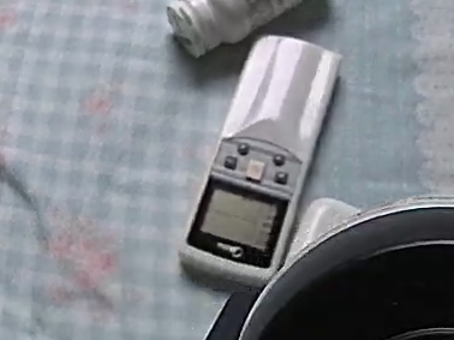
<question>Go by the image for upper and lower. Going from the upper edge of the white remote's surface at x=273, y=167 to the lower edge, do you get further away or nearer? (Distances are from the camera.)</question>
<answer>nearer</answer>
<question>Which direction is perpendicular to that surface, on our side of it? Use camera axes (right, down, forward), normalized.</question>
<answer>[-0.03, -0.40, -0.92]</answer>
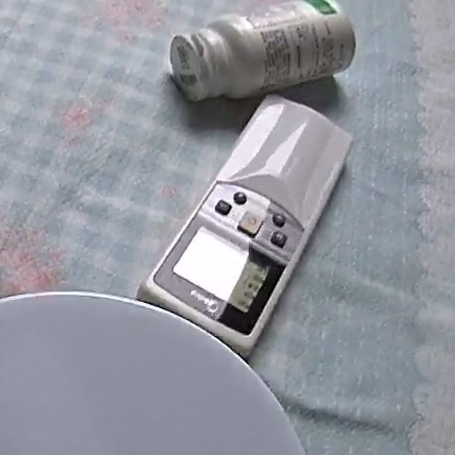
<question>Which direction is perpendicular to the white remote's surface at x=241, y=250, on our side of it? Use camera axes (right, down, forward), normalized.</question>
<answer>[0.24, -0.54, -0.81]</answer>
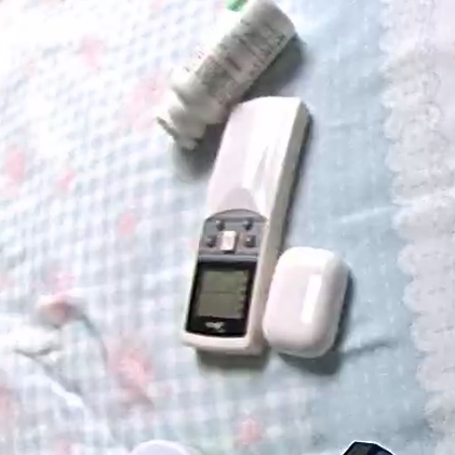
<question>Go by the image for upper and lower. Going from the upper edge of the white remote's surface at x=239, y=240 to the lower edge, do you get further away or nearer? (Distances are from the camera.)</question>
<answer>nearer</answer>
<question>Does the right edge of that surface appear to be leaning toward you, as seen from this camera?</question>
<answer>yes</answer>
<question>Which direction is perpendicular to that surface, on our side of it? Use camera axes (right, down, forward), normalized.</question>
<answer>[-0.57, -0.34, -0.75]</answer>
